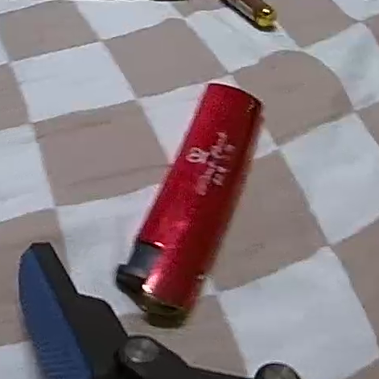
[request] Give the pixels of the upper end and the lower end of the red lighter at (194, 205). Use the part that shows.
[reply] (236, 87) and (141, 318)
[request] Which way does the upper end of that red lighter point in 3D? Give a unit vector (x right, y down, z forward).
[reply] x=0.33, y=-0.77, z=0.55
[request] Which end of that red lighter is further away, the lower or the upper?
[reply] the upper end
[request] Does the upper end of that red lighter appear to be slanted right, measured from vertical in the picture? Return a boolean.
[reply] true
